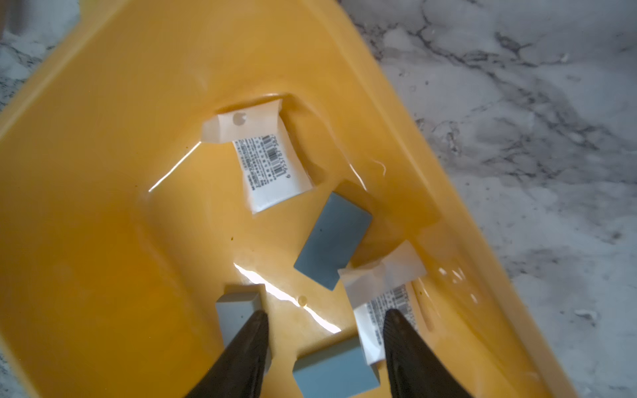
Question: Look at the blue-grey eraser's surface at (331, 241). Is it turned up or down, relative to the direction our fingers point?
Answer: Up

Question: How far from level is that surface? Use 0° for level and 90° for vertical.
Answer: 1 deg

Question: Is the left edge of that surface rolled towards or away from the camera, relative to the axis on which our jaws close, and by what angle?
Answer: Away by 6 deg

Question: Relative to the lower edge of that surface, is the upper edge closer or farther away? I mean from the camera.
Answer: Closer

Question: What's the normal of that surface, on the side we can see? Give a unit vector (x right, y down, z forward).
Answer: [-0.11, 0.14, -0.98]

